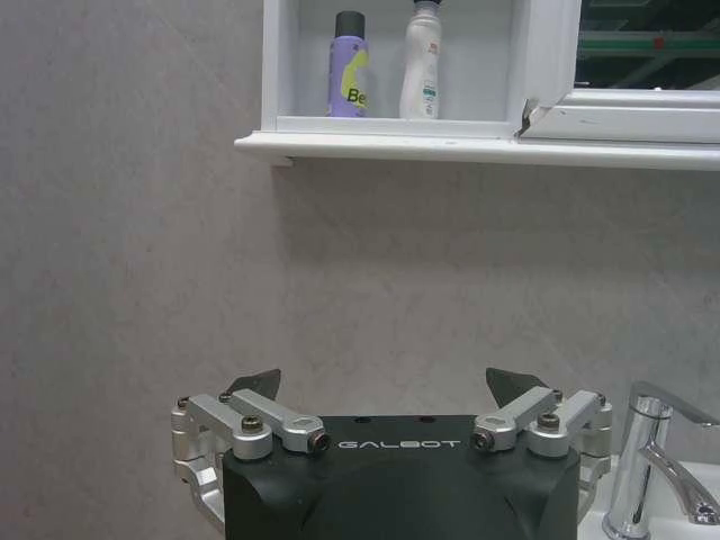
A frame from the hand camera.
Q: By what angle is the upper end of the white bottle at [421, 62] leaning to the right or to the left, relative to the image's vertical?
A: to the right by 1°
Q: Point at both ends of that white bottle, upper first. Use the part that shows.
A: [423, 0] and [420, 118]
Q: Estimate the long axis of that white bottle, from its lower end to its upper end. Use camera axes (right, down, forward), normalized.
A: [0.00, -0.99, -0.17]
